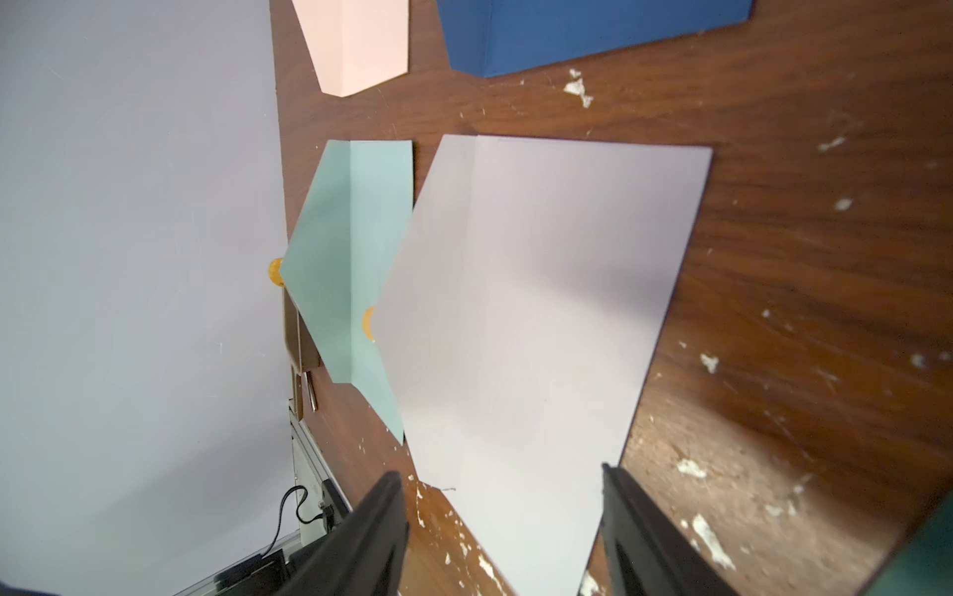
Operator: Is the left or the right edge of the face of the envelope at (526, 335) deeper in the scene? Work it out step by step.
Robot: Normal (right, down, forward): x=-0.74, y=0.07, z=-0.66
Result: the left edge
